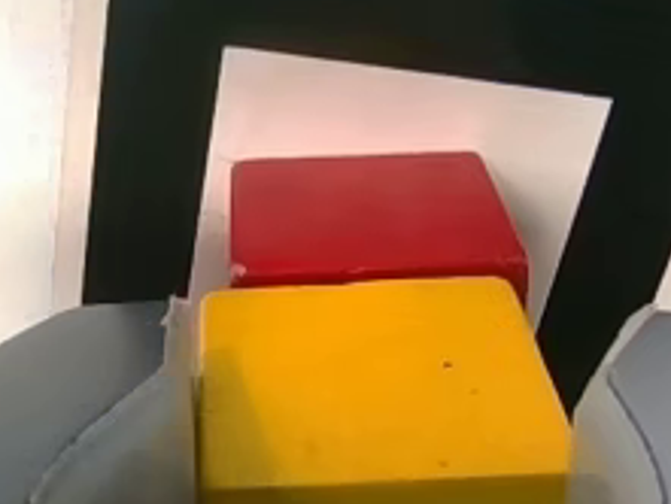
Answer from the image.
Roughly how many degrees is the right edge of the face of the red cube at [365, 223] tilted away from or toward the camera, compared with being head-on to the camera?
0°
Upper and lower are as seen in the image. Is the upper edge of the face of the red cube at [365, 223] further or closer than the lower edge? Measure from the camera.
Further
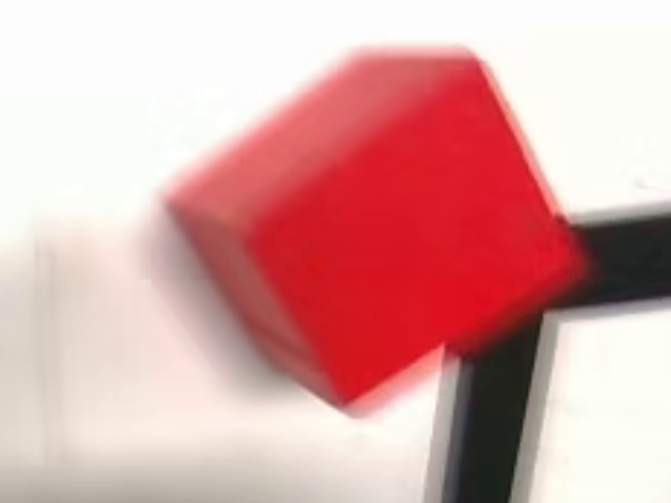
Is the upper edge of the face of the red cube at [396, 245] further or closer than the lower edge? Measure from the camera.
Closer
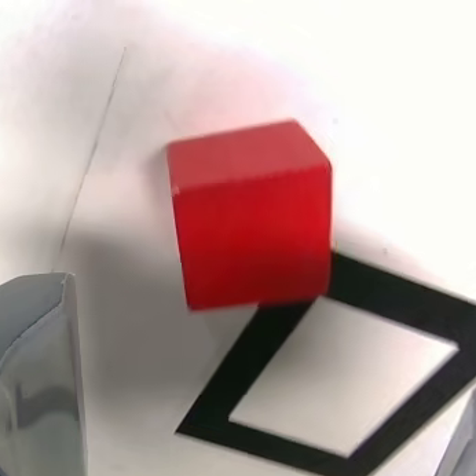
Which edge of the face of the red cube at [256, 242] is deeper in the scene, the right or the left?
The right edge
